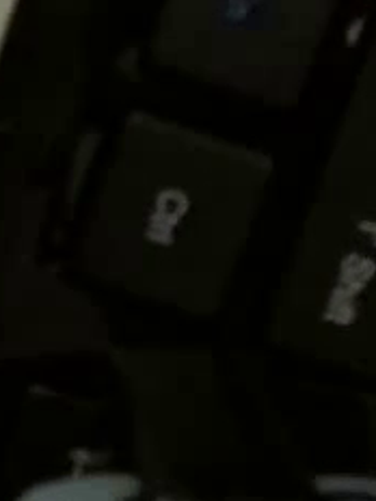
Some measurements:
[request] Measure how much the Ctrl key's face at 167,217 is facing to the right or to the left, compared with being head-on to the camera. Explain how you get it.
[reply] Normal (right, down, forward): x=-0.01, y=0.05, z=-1.00
Result: to the left by 1°
